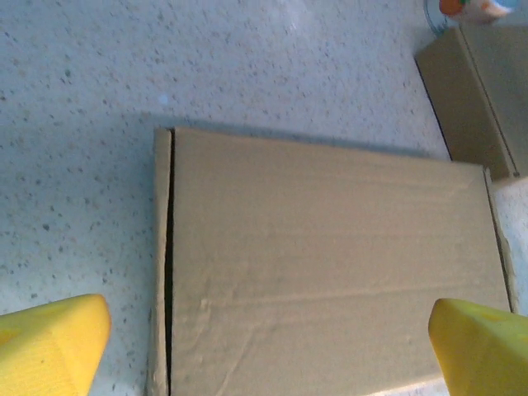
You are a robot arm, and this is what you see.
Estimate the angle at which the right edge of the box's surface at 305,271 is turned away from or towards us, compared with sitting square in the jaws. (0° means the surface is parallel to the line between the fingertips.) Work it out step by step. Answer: Normal (right, down, forward): (0.37, -0.21, -0.90)
Line between the fingertips: (1.00, 0.00, -0.02)
Result: 23° away
